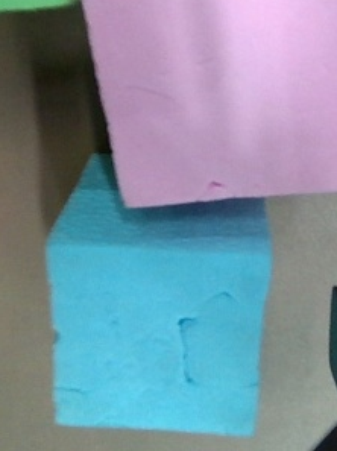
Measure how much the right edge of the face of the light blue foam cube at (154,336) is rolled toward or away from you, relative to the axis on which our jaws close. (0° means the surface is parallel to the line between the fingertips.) toward by 1°
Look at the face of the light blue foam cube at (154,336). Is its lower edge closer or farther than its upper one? farther
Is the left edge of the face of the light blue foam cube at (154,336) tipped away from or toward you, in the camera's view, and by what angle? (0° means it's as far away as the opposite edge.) away by 6°
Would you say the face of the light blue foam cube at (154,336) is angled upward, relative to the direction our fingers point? nope
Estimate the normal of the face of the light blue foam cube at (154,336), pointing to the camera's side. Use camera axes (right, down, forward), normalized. (-0.07, 0.46, -0.89)
